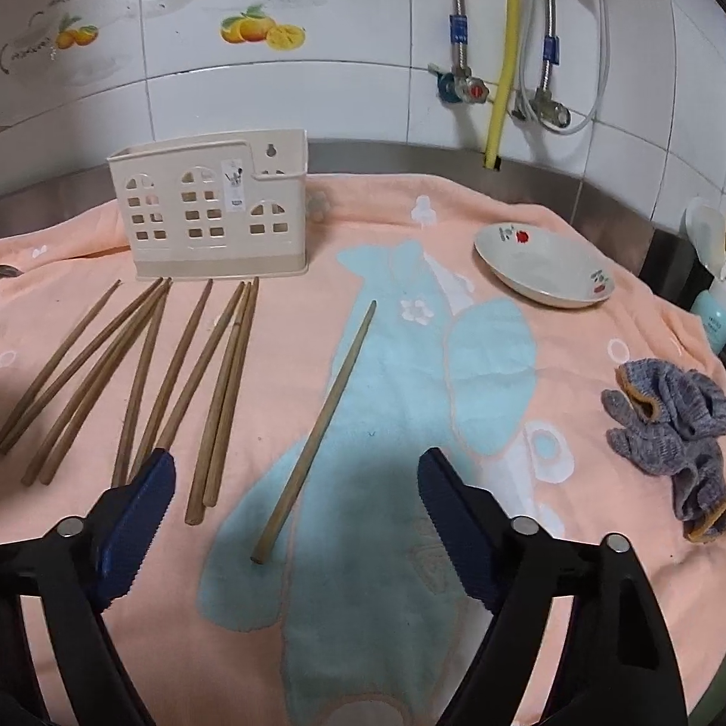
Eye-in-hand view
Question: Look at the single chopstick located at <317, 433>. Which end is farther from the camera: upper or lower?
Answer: the upper end

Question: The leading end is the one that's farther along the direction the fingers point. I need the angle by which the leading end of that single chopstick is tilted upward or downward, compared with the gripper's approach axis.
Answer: upward by 29°

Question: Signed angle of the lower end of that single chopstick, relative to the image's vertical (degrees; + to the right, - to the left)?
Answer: -24

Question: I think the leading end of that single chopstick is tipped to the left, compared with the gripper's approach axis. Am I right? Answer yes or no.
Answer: no

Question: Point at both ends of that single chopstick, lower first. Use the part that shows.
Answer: <255, 563> and <375, 301>

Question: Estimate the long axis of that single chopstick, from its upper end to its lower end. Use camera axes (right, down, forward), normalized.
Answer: [-0.25, 0.65, -0.72]

